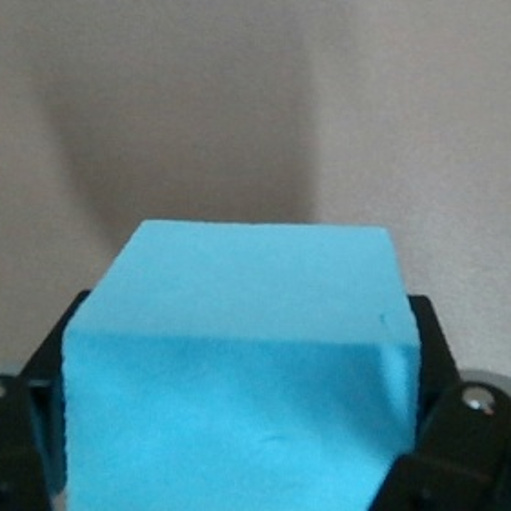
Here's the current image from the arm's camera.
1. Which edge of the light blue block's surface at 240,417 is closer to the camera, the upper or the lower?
the upper edge
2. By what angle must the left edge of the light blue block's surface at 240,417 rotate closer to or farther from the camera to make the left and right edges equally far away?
turn it closer to the camera by 6°
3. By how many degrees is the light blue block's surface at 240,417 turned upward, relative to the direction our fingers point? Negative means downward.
0
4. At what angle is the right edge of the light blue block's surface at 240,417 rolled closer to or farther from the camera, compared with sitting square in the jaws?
closer to the camera by 1°
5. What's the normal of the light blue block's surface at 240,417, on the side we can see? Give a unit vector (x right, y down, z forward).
x=-0.07, y=0.32, z=-0.94
